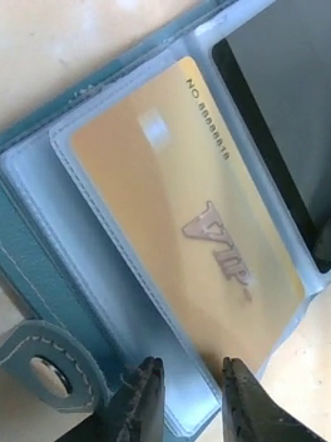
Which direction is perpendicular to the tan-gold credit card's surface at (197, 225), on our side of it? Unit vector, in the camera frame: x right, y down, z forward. (0.57, -0.08, -0.82)
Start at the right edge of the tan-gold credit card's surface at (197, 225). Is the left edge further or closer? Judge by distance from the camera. Closer.
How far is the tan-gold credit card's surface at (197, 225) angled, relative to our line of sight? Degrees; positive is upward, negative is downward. 5
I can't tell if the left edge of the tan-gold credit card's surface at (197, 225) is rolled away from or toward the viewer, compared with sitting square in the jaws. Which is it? Toward.
